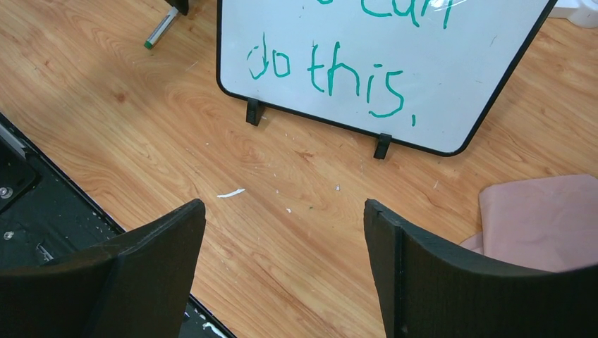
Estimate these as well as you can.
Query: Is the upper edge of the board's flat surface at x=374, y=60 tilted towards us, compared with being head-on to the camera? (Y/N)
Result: Y
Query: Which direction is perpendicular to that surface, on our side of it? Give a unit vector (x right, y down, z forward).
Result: (-0.25, 0.56, -0.79)
